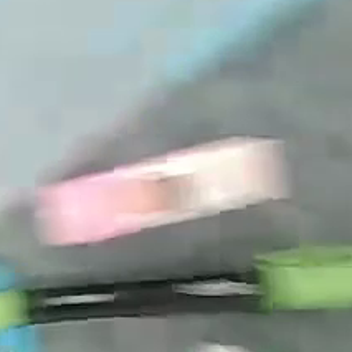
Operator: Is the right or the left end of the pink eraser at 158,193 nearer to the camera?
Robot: left
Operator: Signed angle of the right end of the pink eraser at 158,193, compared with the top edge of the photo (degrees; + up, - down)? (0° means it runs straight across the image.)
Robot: 14
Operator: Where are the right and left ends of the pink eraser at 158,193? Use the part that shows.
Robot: 285,162 and 37,223
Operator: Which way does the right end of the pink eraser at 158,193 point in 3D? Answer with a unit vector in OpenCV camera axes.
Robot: [0.94, -0.22, 0.26]
